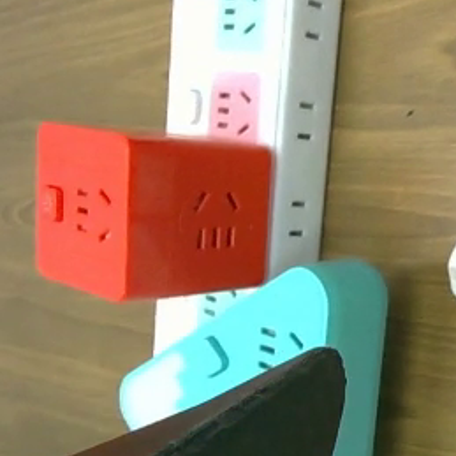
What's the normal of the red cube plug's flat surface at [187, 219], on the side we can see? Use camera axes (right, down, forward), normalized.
[0.56, 0.17, -0.81]

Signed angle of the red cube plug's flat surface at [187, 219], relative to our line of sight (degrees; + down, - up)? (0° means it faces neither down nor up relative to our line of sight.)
11

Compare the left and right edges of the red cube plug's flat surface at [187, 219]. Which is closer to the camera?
The left edge.

